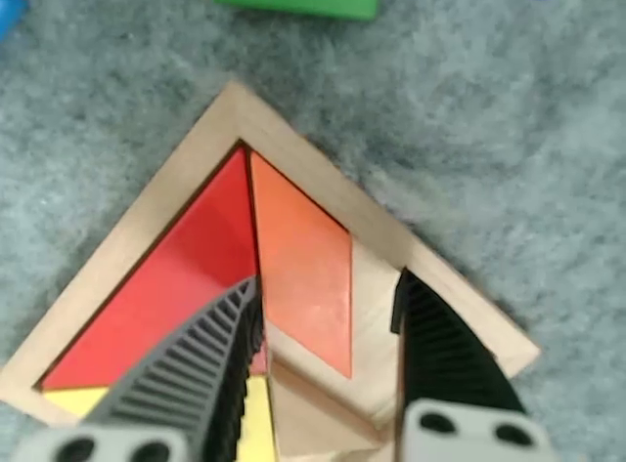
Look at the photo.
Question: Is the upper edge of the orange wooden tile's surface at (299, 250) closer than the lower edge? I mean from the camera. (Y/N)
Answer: Y

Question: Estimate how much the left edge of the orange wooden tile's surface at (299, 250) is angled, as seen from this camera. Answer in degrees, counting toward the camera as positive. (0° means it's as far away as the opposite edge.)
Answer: 7

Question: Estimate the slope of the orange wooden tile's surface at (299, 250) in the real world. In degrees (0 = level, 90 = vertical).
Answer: 7°

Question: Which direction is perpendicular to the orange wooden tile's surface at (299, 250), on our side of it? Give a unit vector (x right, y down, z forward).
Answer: (0.14, 0.38, -0.91)

